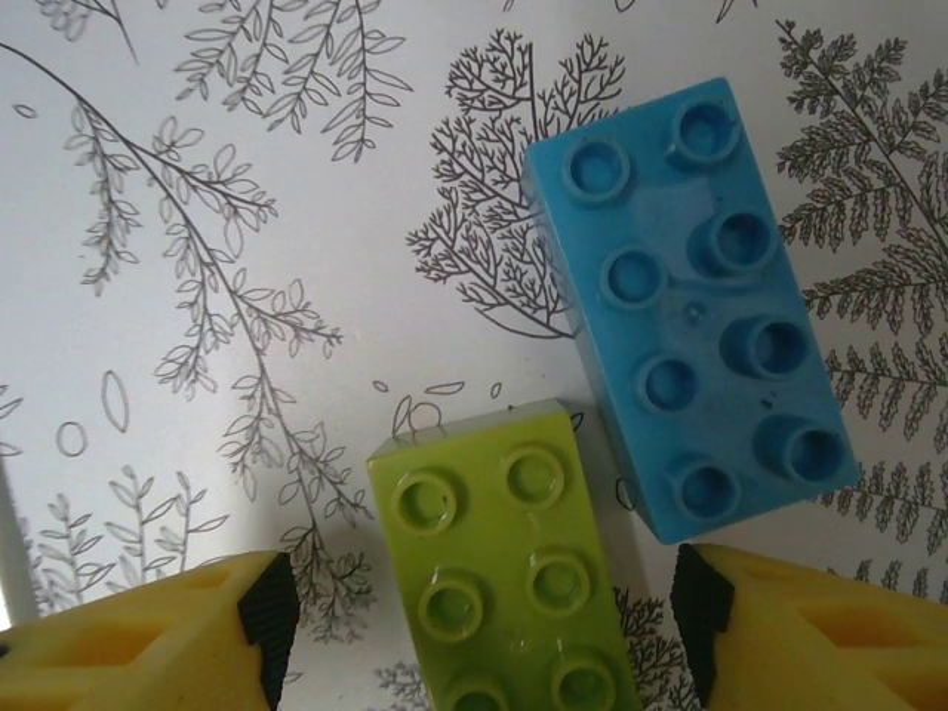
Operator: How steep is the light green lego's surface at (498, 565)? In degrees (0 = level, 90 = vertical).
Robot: 1 degree
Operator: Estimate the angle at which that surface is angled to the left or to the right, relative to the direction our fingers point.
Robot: Left by 1 degree
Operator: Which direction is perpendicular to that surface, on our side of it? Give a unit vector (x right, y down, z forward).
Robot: (-0.03, 0.01, -1.00)
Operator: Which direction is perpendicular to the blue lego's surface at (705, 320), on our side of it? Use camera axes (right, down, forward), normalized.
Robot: (-0.08, 0.04, -1.00)
